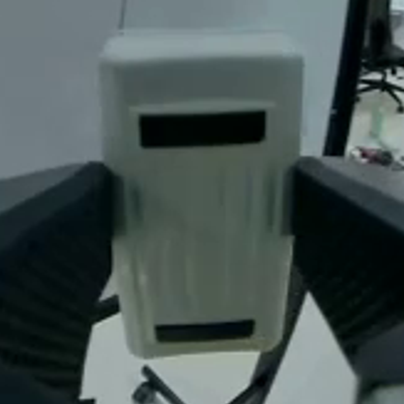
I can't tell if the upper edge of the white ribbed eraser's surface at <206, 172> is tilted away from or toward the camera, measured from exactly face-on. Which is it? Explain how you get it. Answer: Normal (right, down, forward): [0.07, 0.57, -0.82]
Result: toward
